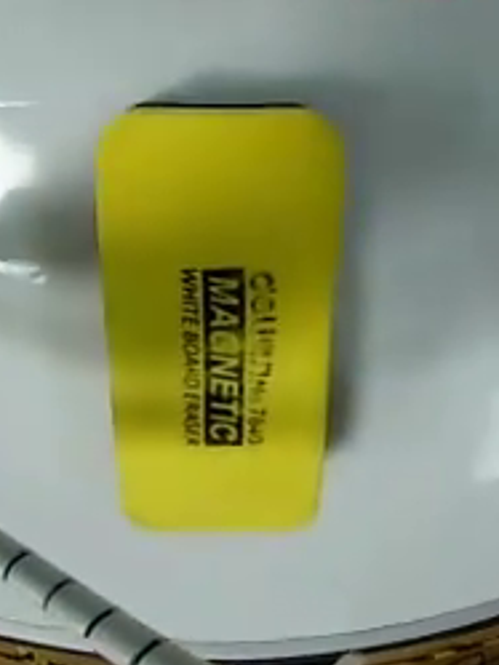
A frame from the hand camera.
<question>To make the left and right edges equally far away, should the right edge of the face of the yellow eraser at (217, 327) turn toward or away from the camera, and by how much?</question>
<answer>0 degrees</answer>
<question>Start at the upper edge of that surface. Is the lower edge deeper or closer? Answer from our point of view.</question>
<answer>Deeper</answer>
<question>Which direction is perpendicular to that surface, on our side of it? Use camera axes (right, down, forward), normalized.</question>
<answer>[0.05, 0.43, -0.90]</answer>
